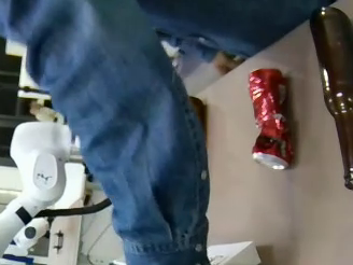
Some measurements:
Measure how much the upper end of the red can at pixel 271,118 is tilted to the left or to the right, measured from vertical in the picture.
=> Left by 5°
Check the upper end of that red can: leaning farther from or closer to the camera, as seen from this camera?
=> Farther
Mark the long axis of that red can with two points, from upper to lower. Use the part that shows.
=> 266,69 and 274,168
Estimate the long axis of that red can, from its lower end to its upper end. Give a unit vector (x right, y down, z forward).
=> x=0.03, y=-0.91, z=0.41
